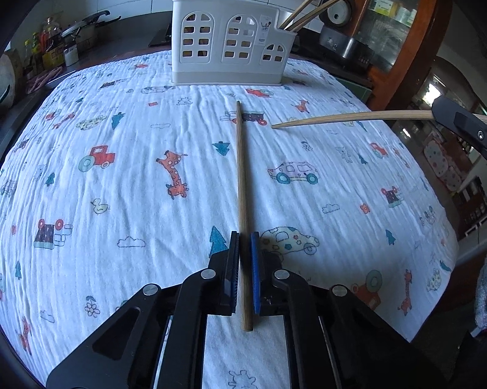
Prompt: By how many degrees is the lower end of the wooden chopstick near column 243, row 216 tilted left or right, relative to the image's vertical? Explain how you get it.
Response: Ends: lower column 248, row 331; upper column 239, row 100
Result: 2 degrees right.

